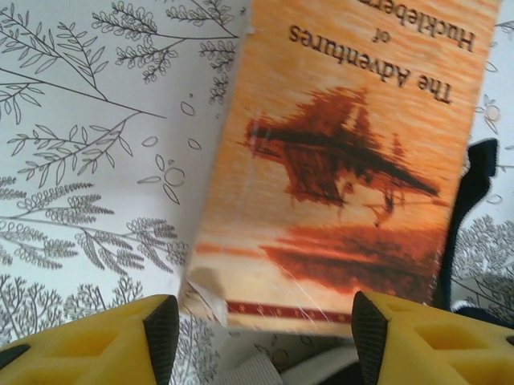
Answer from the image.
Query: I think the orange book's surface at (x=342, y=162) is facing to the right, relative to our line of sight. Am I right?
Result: yes
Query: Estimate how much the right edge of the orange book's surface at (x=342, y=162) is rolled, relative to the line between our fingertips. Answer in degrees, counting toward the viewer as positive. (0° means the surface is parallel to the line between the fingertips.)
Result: -13
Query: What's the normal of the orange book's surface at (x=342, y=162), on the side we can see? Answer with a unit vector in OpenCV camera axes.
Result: (0.21, 0.06, -0.98)
